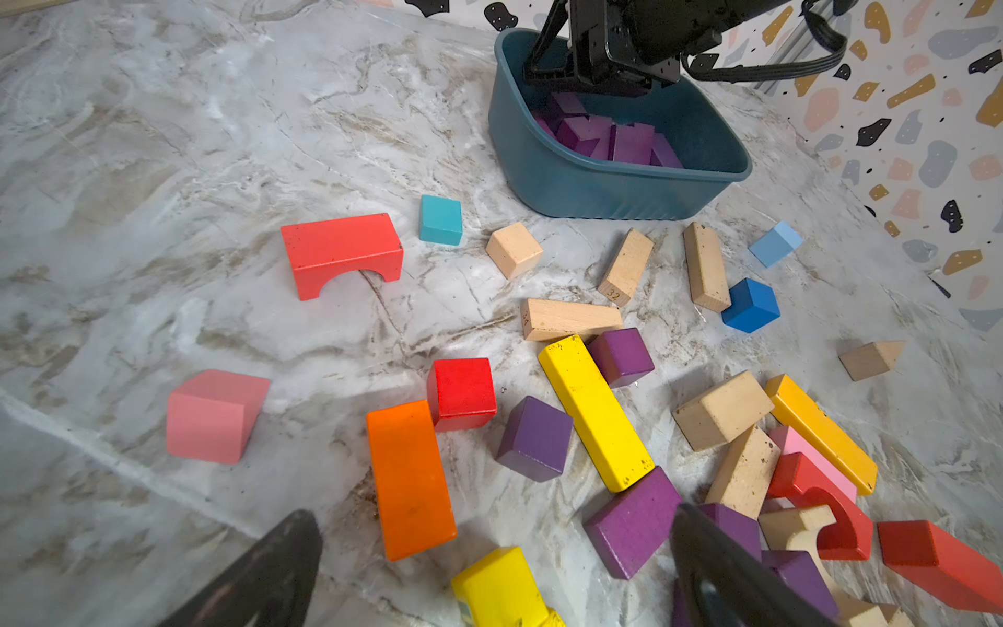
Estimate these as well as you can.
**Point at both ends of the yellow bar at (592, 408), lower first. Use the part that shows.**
(633, 484) and (556, 341)

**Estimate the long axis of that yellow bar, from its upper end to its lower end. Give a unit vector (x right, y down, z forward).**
(0.45, 0.84, -0.31)

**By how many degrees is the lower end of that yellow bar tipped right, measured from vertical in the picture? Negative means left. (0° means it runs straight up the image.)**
28

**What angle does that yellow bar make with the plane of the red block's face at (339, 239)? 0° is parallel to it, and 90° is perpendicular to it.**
2 degrees

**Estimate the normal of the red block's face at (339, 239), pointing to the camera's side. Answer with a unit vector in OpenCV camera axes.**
(0.33, -0.52, -0.79)

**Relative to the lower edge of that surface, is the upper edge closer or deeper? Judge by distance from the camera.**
deeper

